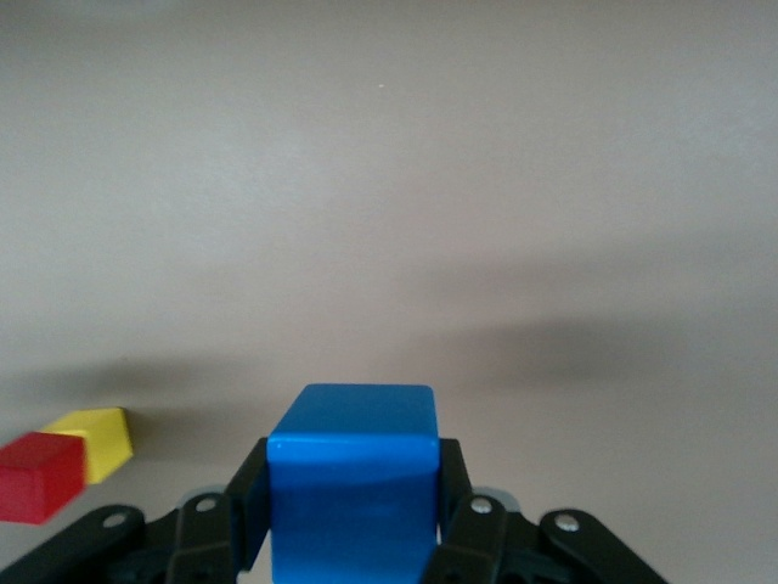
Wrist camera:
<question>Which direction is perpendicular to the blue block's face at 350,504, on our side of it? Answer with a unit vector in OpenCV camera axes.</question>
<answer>(-0.03, 0.04, -1.00)</answer>
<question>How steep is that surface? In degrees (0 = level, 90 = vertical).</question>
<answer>7 degrees</answer>
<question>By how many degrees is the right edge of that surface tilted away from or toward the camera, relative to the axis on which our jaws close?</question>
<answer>2 degrees toward the camera</answer>
